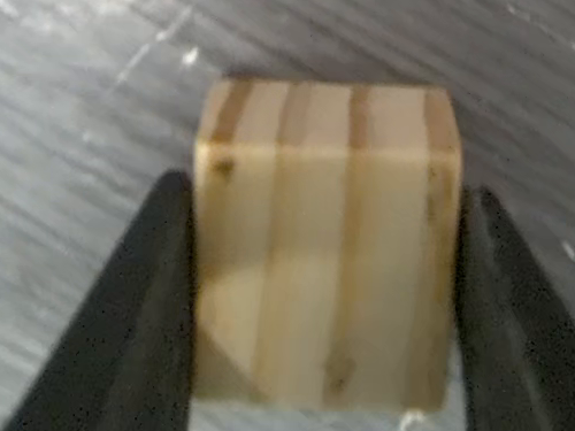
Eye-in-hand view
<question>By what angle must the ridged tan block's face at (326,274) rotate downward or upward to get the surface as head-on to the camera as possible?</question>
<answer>Turn it up by 32°</answer>
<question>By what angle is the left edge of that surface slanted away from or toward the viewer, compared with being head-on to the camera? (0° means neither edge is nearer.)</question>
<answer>Away by 2°</answer>
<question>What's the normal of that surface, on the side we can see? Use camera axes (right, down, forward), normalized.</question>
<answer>x=-0.08, y=0.49, z=-0.87</answer>
